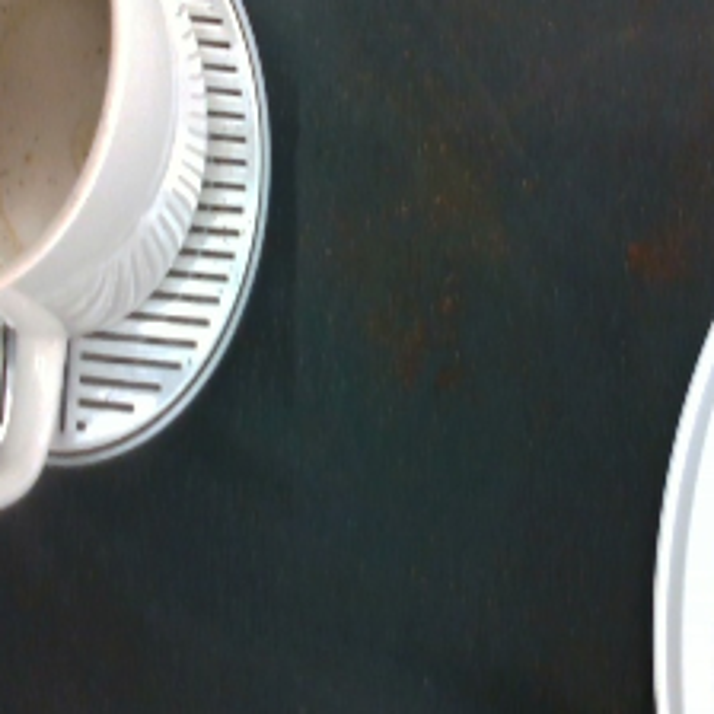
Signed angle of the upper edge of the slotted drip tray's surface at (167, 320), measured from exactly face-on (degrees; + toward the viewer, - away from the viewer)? -3
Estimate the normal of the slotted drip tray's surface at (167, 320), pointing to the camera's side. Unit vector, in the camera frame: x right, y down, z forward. [-0.03, -0.01, -1.00]
